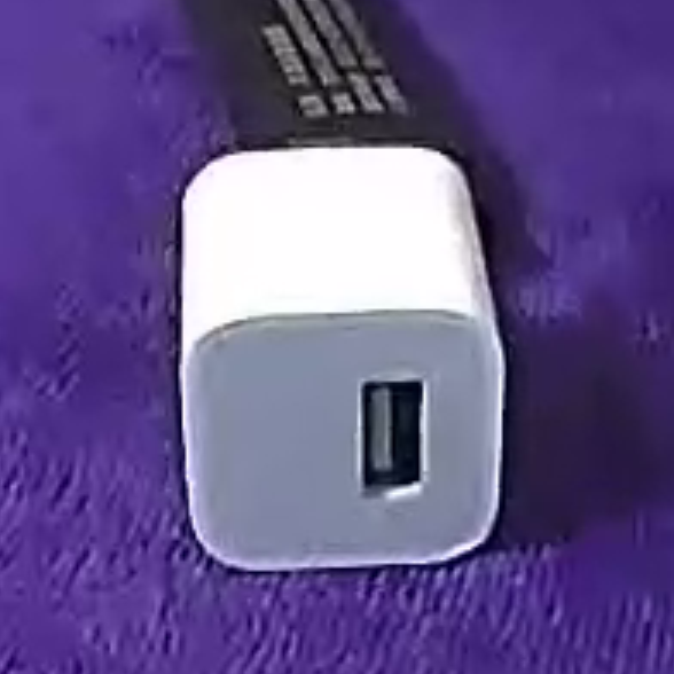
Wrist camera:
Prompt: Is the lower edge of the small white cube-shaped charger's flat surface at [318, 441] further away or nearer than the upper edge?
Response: further away

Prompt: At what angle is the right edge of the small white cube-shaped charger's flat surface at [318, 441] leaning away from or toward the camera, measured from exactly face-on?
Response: 3 degrees away from the camera

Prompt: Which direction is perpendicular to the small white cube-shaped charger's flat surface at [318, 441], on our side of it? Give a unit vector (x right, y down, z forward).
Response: (0.05, 0.52, -0.85)

